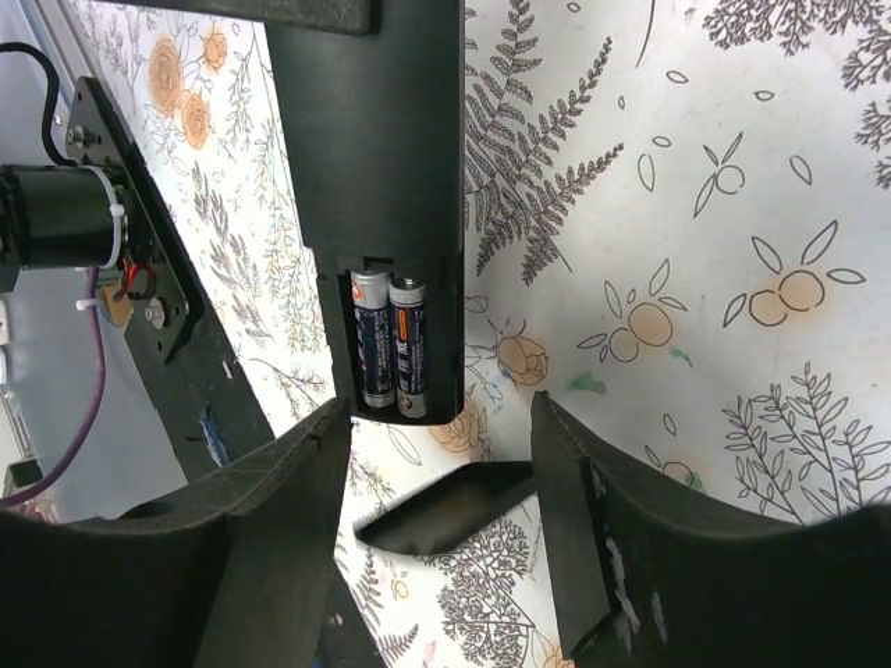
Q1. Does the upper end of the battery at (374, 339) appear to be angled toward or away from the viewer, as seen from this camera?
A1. toward

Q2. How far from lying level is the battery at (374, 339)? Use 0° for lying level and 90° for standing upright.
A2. 17 deg

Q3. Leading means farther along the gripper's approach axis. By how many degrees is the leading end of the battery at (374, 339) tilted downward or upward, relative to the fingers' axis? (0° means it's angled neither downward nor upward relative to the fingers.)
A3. 74 deg up

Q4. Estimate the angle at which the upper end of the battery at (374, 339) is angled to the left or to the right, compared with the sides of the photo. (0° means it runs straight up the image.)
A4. 5 deg left

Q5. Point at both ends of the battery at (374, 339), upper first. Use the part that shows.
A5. (367, 270) and (380, 408)

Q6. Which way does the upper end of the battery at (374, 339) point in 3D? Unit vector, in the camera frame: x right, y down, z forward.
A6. x=-0.01, y=-0.83, z=-0.56

